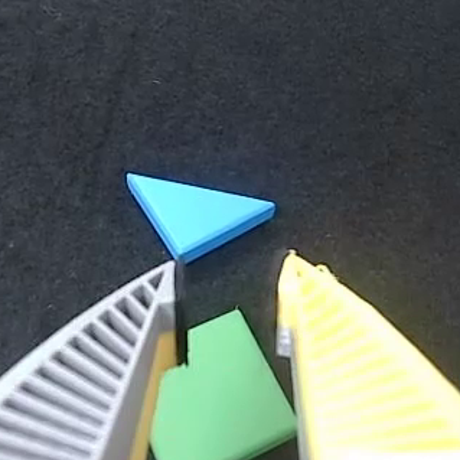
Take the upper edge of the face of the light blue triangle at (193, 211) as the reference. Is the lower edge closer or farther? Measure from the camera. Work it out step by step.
Normal (right, down, forward): (0.01, -0.53, -0.85)
Result: Closer.
